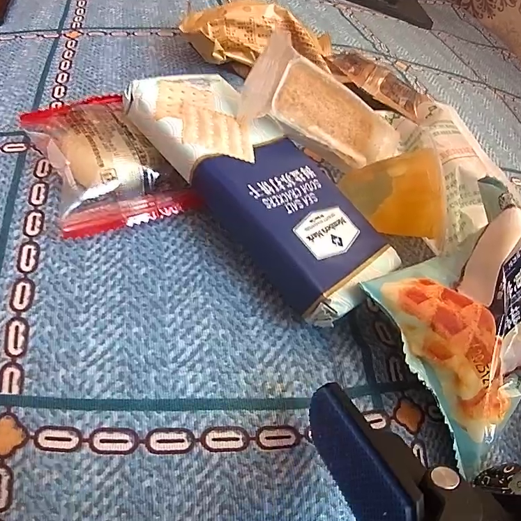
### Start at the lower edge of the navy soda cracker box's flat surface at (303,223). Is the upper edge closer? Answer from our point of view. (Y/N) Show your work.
Normal (right, down, forward): x=0.45, y=-0.57, z=-0.69
Result: N

